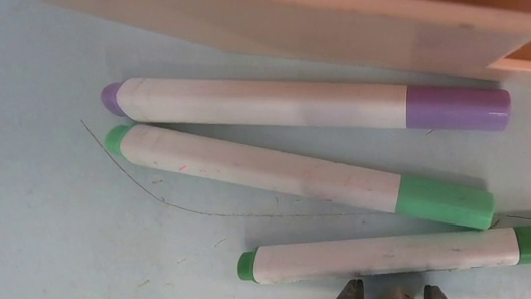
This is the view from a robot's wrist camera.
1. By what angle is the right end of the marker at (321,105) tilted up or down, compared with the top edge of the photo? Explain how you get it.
Ends: right (509,111); left (100,98)
Result: 2 degrees down
